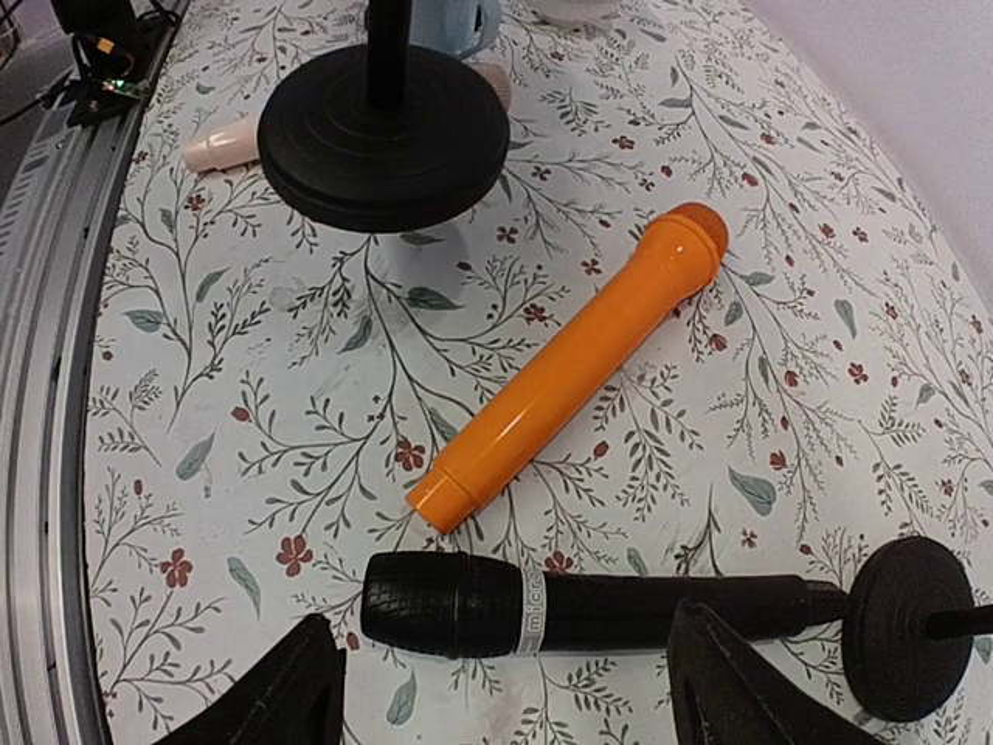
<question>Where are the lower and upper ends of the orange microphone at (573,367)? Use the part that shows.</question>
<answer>(426,519) and (715,212)</answer>
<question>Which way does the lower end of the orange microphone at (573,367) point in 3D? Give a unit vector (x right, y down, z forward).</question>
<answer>(-0.69, 0.68, -0.26)</answer>
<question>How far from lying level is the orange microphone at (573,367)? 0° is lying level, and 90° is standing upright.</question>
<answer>6°</answer>
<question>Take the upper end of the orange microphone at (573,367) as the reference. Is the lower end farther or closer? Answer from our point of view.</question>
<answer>closer</answer>
